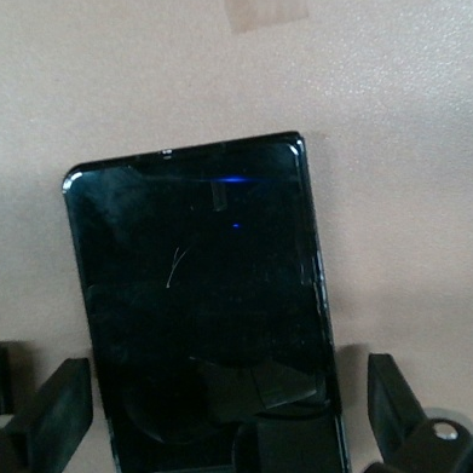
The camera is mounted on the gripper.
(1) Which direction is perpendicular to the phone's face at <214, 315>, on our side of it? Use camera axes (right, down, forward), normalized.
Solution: x=-0.04, y=0.20, z=-0.98
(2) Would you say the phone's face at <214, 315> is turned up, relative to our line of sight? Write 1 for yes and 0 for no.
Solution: 0
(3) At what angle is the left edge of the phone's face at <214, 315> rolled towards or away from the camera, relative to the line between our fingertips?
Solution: Towards the camera by 1 degree.
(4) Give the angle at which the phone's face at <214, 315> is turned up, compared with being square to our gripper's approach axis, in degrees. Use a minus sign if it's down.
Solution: -1
